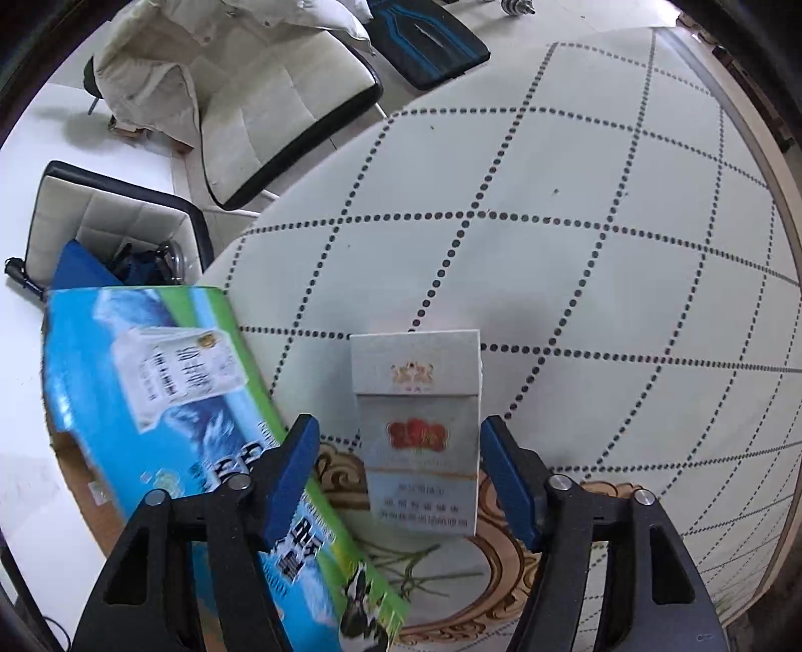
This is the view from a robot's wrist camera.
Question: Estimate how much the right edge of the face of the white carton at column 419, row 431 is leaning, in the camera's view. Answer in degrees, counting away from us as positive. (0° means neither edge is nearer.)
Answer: -14

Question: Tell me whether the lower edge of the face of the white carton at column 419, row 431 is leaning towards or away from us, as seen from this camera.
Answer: Away.

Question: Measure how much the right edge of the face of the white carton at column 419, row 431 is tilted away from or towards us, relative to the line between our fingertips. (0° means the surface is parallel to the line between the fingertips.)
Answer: 17° towards.

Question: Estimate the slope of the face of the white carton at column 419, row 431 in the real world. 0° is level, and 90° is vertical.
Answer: 2°.

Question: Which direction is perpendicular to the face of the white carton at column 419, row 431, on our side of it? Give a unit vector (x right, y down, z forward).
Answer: [-0.28, 0.12, -0.95]

